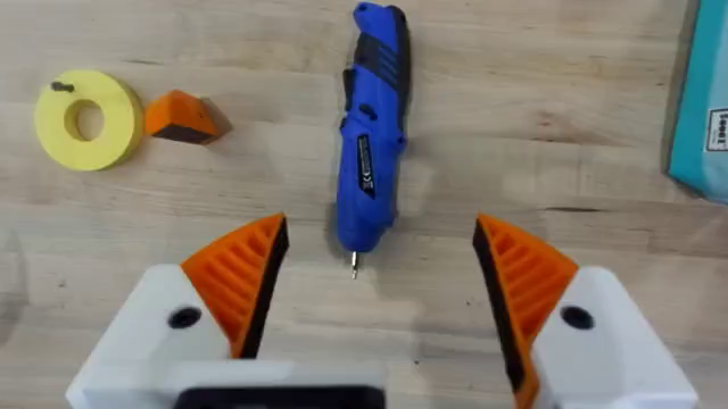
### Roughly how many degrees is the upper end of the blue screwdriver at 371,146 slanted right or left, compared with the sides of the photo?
Right by 6°.

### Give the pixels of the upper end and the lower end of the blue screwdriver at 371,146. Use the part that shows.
385,4 and 358,278

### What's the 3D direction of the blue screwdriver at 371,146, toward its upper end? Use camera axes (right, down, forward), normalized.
x=0.10, y=-0.99, z=-0.03

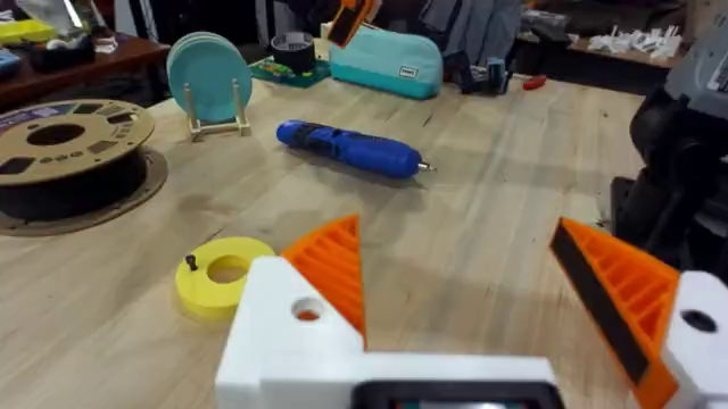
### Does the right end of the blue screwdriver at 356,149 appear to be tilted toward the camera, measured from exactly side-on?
Yes.

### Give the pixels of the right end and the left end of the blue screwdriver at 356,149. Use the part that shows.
433,170 and 278,127

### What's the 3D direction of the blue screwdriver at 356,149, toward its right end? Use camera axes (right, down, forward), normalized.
x=0.88, y=0.29, z=-0.37

